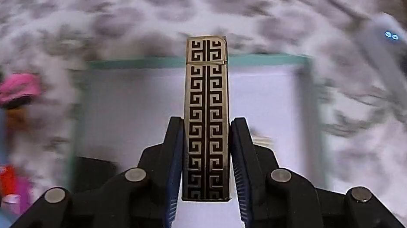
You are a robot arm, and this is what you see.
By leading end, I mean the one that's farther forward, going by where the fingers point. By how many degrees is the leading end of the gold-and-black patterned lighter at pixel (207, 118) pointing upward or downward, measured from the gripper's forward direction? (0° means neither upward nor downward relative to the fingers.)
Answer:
47° up
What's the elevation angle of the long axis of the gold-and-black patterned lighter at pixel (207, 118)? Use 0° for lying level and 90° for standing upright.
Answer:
4°
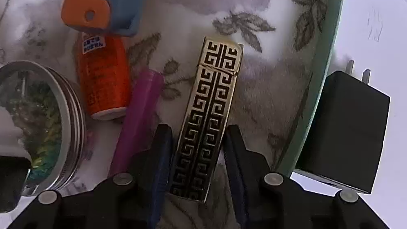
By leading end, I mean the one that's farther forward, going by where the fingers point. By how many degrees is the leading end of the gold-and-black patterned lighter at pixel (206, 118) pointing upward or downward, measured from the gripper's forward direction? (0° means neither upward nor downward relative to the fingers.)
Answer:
61° up
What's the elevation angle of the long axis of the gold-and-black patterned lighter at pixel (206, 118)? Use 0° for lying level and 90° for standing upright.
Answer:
1°
